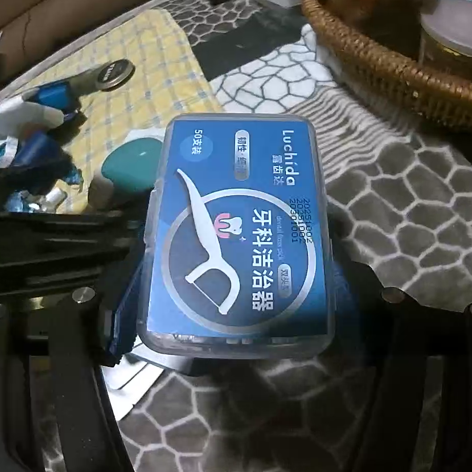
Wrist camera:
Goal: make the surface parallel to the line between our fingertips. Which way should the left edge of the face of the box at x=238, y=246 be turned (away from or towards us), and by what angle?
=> Turn it towards us by 2 degrees.
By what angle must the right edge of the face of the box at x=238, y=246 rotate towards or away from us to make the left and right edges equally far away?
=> Turn it away from us by 2 degrees.
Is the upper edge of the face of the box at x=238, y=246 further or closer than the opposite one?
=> Further.
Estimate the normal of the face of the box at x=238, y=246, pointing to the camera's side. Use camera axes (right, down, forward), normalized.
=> [-0.03, -0.34, -0.94]
